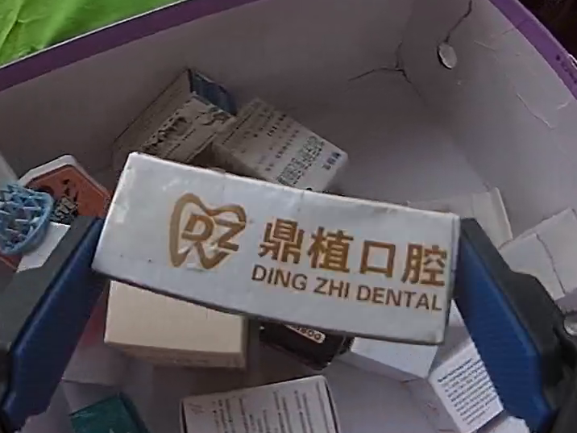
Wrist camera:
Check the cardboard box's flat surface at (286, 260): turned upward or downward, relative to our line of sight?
Upward.

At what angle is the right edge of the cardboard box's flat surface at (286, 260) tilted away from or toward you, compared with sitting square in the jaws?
0 degrees.

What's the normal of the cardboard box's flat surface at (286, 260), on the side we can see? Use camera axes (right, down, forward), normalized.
x=0.02, y=-0.25, z=-0.97

